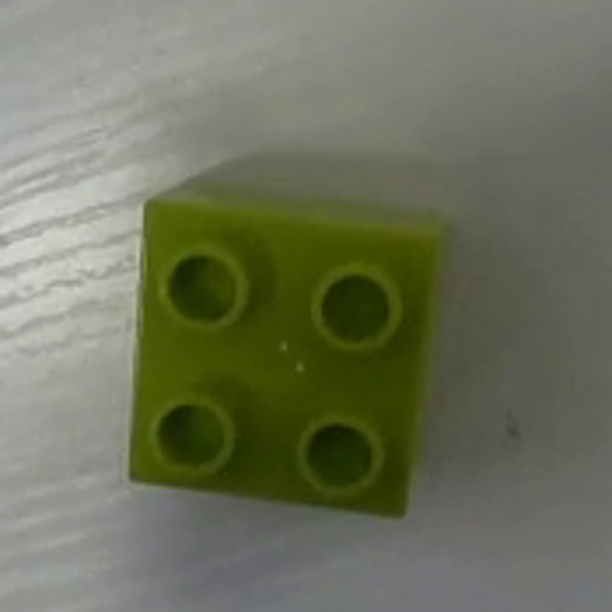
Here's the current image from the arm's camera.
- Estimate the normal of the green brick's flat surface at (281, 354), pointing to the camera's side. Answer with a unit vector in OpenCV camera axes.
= [-0.13, 0.19, -0.97]
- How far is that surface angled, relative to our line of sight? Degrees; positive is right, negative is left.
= -9
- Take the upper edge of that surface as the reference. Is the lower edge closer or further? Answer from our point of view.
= further
